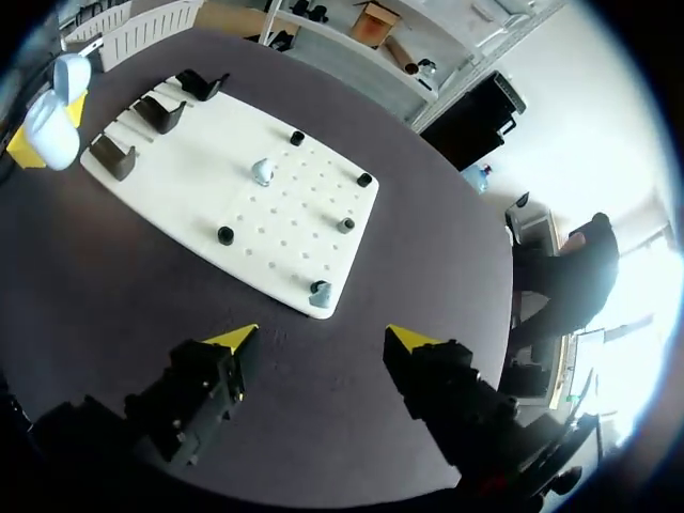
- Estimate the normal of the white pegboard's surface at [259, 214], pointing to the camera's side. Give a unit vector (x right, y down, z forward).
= [0.46, -0.25, -0.86]
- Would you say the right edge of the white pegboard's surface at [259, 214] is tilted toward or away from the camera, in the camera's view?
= away from the camera
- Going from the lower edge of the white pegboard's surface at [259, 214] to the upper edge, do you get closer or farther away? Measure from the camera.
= farther away
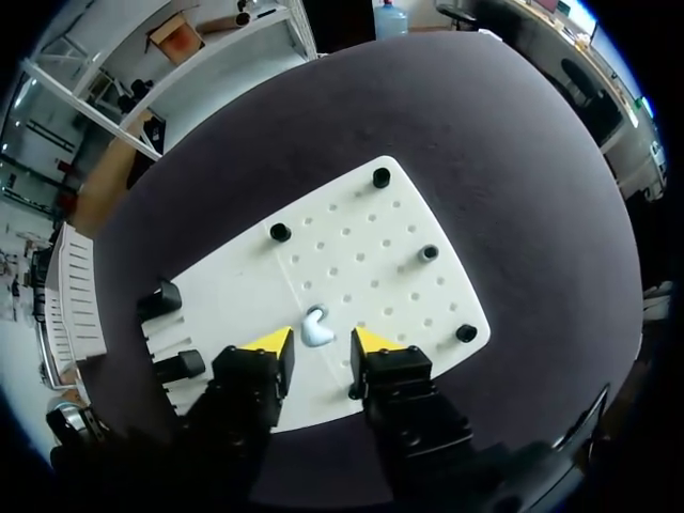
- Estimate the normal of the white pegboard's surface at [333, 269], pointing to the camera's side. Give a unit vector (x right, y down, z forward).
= [-0.12, -0.15, -0.98]
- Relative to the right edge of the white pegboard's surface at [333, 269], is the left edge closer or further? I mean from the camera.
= further
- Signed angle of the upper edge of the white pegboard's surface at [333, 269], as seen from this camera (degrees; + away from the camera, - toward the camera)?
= 5
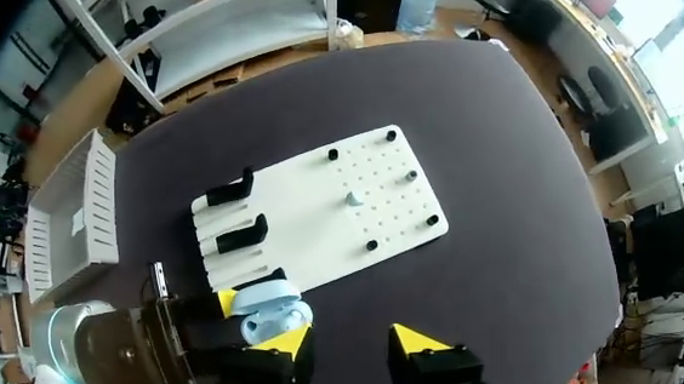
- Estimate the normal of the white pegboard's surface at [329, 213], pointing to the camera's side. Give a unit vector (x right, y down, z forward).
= [0.01, -0.34, -0.94]
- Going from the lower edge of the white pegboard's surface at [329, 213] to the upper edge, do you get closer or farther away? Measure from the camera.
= farther away
